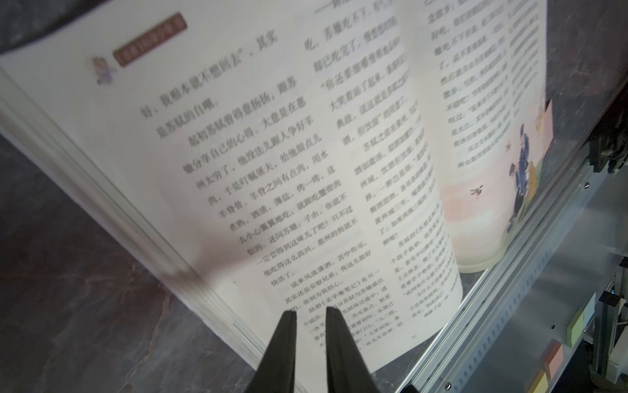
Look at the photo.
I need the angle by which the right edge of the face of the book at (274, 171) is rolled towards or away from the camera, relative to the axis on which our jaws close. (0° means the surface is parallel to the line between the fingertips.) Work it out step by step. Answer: Normal (right, down, forward): [0.21, 0.39, -0.90]
Line between the fingertips: [1.00, 0.00, 0.01]
Result: Away from the camera by 11 degrees.
